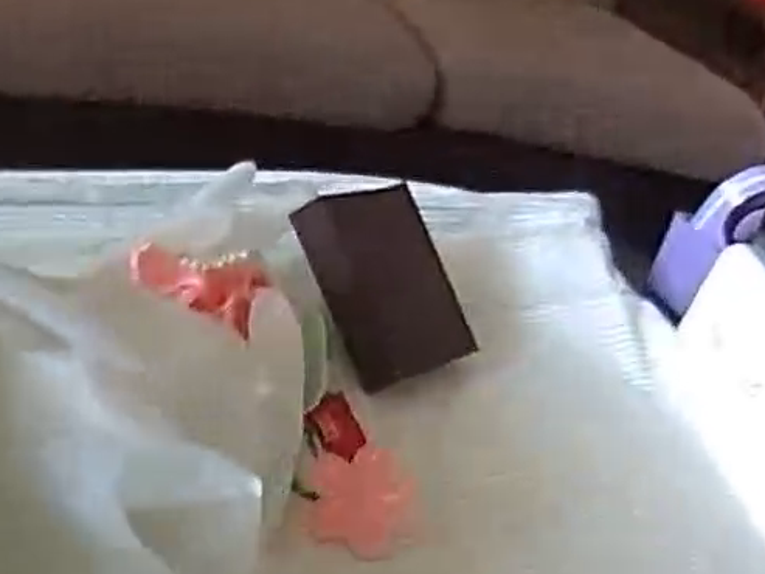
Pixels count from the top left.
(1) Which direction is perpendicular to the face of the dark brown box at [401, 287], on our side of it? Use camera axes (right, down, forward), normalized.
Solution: (0.64, -0.35, -0.68)
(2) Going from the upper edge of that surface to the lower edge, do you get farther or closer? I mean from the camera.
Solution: closer
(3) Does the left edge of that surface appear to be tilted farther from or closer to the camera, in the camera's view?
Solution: closer to the camera
